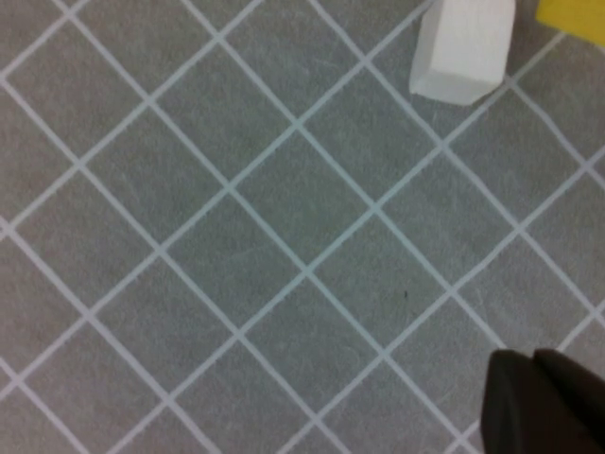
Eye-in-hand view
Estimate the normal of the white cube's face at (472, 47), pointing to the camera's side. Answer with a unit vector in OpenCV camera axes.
[0.03, -0.06, -1.00]
